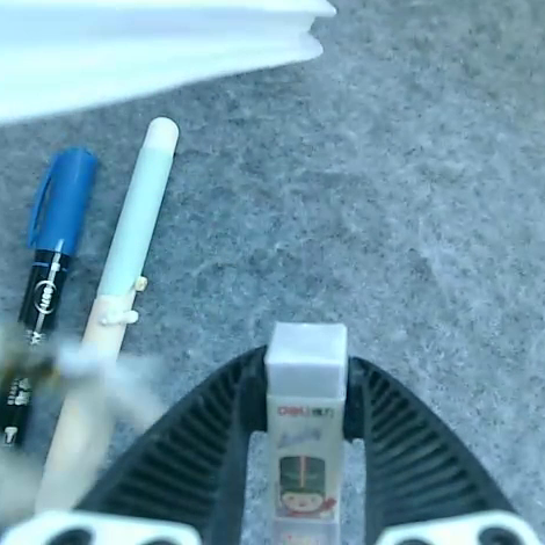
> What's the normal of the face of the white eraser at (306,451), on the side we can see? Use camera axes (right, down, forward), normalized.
(-0.14, 0.39, -0.91)
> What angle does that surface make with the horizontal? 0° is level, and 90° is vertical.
38 deg
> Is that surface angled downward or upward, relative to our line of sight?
down
